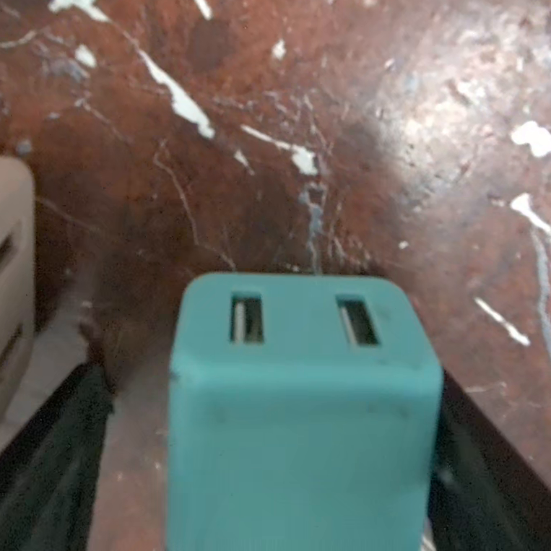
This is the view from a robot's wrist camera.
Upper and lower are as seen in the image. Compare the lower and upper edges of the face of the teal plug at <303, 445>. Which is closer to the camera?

upper

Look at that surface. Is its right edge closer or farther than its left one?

farther

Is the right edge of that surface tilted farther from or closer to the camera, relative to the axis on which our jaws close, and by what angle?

2° farther

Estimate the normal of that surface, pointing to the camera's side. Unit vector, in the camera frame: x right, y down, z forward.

(0.08, 0.47, -0.88)

